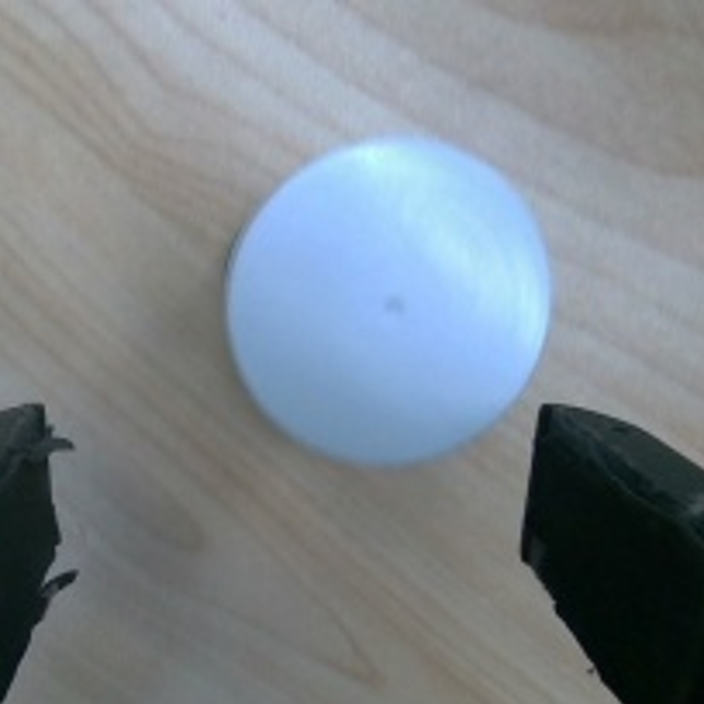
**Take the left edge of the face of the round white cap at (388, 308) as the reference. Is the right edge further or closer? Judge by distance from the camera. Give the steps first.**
Normal (right, down, forward): [0.18, 0.13, -0.97]
Result: further

